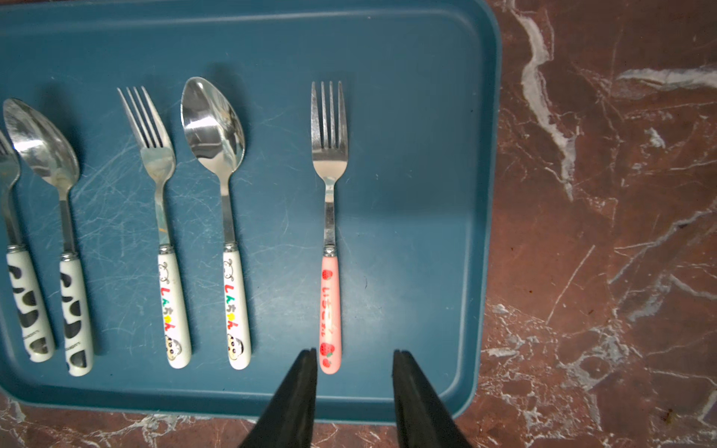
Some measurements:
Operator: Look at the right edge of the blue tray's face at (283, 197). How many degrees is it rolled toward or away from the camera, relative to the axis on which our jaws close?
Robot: 3 deg toward.
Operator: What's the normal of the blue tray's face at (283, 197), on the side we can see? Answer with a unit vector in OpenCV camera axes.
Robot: [-0.03, 0.17, -0.99]
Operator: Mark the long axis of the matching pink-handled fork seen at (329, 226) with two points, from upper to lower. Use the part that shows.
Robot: (329, 81) and (329, 374)
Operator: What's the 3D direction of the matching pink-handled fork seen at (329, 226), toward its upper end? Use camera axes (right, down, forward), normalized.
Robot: [0.01, -1.00, -0.07]
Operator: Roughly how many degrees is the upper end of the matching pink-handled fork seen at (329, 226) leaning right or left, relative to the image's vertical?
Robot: 0 deg.
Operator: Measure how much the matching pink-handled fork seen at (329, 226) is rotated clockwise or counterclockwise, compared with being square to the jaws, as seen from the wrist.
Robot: 0 deg.
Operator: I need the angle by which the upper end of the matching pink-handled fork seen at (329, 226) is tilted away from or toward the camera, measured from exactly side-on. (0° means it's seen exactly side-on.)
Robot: 6 deg toward.
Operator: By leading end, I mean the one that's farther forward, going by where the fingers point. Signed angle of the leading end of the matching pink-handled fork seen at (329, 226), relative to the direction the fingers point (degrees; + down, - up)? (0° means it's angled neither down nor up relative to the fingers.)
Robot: -67
